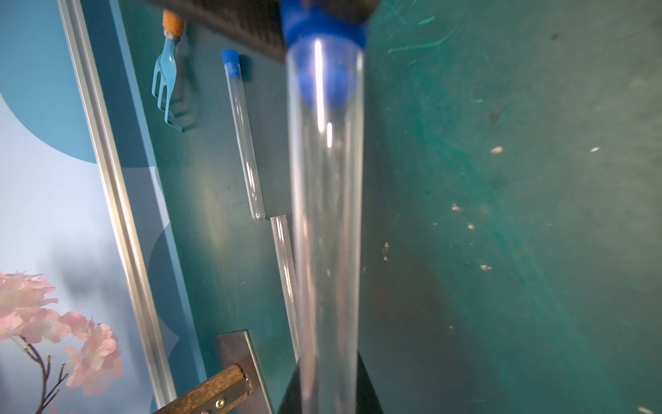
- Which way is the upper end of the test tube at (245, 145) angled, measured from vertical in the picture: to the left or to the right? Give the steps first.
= Ends: upper (228, 49); lower (258, 222)
Result: to the left
